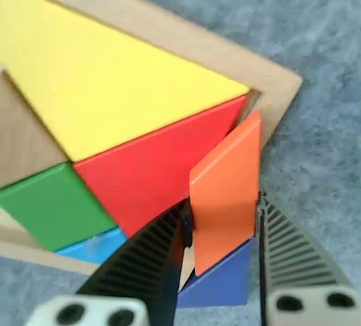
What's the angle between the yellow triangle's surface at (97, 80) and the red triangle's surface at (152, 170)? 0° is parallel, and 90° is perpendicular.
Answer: 3 degrees
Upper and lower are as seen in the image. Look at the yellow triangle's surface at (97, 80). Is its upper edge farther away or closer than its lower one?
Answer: Closer
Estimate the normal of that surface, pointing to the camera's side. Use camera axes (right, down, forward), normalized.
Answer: [-0.07, 0.50, -0.86]
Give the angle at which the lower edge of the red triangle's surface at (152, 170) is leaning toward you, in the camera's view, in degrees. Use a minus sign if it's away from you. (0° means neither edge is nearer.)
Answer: -34
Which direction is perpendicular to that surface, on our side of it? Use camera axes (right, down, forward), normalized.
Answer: [-0.05, 0.54, -0.84]
